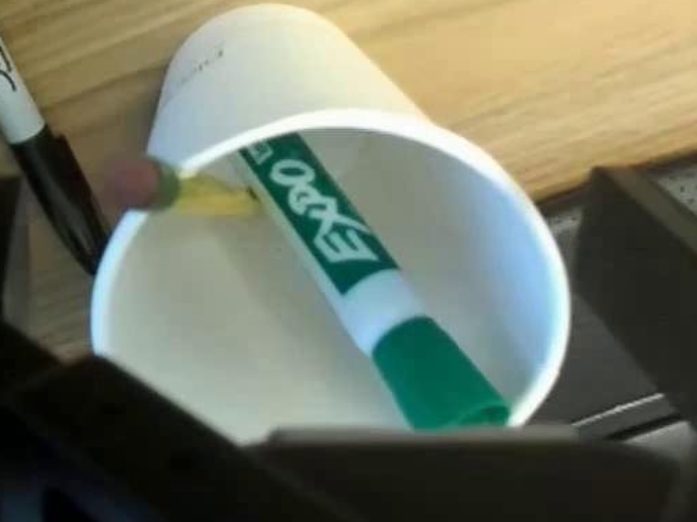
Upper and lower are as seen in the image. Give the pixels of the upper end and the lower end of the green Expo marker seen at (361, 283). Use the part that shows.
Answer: (258, 137) and (475, 443)
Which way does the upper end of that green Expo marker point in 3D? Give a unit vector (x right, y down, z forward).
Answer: (-0.49, -0.71, 0.51)
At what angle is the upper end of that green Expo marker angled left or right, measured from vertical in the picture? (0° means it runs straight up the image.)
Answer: 35° left
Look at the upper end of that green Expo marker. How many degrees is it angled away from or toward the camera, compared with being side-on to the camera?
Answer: 30° away
